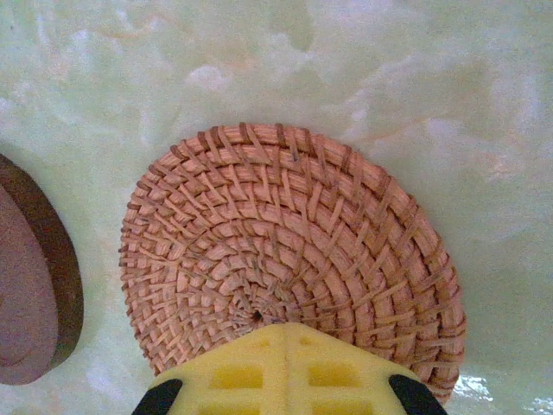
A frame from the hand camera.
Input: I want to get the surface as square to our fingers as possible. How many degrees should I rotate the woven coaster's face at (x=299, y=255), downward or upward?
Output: turn it 11 degrees down
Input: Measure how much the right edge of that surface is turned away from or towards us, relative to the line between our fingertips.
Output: 21 degrees towards
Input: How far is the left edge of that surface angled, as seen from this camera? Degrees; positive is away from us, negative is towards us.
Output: 19
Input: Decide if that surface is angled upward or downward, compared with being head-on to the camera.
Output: down
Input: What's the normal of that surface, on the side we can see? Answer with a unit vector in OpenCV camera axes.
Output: [-0.37, 0.23, -0.90]
